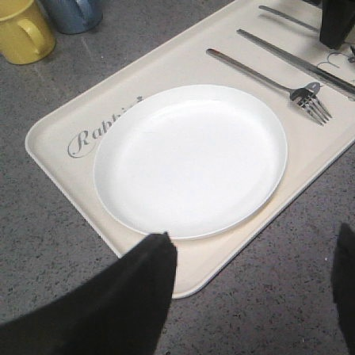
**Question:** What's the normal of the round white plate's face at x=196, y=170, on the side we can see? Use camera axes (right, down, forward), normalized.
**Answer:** (-0.24, -0.56, -0.79)

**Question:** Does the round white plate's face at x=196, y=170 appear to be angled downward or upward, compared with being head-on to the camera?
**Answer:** upward

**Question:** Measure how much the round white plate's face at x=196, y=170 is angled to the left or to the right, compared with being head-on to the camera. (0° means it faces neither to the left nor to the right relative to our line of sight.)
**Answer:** 14 degrees to the left

